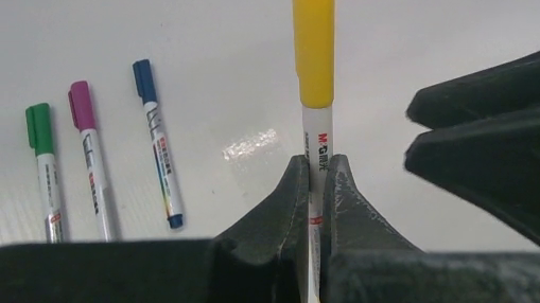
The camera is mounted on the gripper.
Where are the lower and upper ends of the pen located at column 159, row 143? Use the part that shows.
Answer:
column 179, row 227 and column 139, row 60
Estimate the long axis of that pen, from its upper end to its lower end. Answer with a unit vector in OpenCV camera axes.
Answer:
[0.31, 0.91, -0.28]
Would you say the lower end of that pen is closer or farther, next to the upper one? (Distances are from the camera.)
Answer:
closer
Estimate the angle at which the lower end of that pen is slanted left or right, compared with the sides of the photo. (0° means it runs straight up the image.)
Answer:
right by 13 degrees
